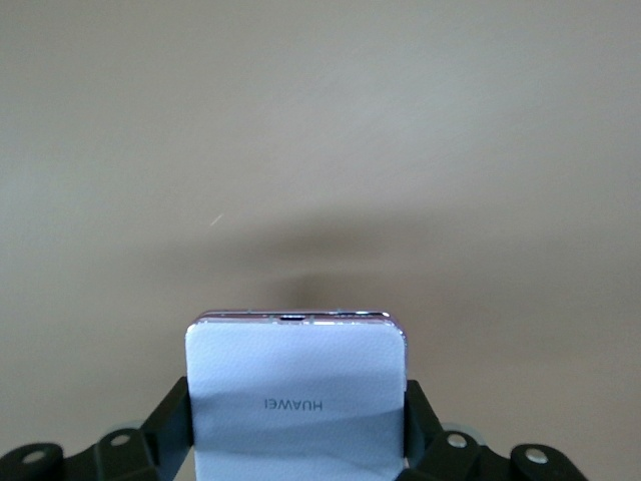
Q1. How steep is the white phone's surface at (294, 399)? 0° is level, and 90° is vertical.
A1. 6 degrees

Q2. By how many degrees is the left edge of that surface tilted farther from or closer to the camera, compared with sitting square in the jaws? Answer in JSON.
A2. {"direction": "farther", "degrees": 3}

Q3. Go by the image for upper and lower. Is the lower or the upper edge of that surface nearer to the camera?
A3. upper

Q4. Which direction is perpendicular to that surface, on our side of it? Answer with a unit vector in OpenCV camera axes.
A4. (-0.07, 0.07, -1.00)

